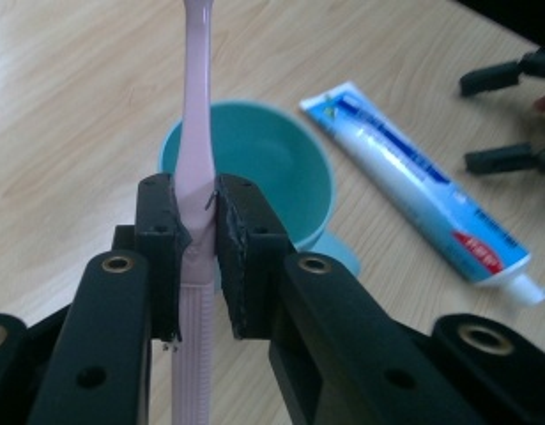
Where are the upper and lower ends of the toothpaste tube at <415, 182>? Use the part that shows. <320, 85> and <534, 304>
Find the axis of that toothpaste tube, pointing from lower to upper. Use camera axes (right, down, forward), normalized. x=-0.56, y=-0.78, z=0.28
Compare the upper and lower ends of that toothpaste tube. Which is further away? the upper end
